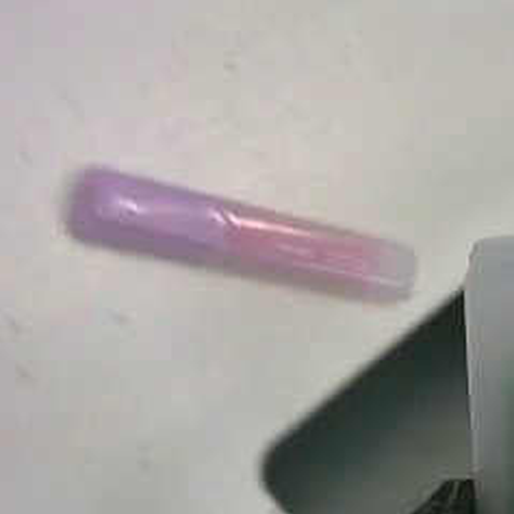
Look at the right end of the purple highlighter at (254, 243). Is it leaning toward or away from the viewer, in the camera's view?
Away from the viewer

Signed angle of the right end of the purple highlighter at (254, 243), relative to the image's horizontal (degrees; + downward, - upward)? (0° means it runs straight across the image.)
13

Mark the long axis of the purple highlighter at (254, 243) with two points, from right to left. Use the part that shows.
(414, 280) and (70, 199)

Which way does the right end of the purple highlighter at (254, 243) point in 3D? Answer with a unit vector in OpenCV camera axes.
(0.94, 0.20, 0.26)

